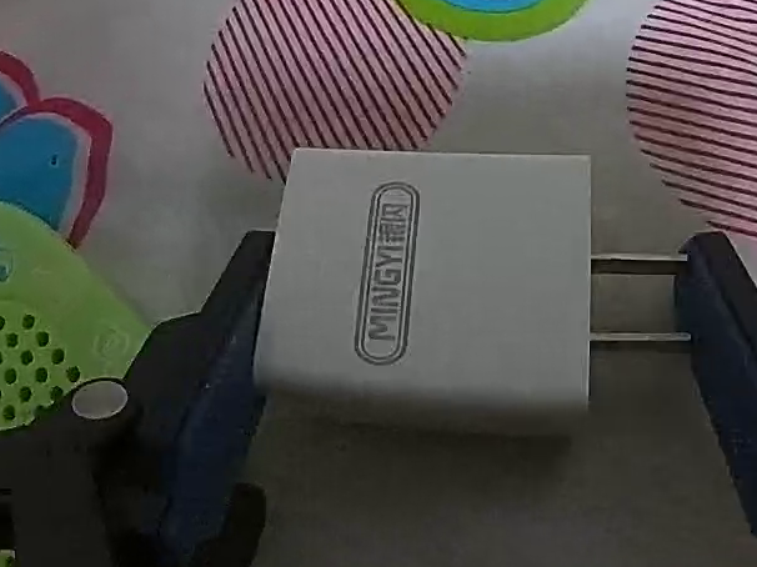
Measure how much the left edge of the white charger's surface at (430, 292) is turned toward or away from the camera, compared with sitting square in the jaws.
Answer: Away from the camera by 4°.
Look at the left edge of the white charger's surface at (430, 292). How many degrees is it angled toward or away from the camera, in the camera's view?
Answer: Away from the camera by 8°.
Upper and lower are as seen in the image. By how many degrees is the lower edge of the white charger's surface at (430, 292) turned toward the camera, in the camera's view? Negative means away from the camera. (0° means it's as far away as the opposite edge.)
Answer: 21
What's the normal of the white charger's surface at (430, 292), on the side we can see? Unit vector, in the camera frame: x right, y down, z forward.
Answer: x=-0.18, y=-0.37, z=-0.91
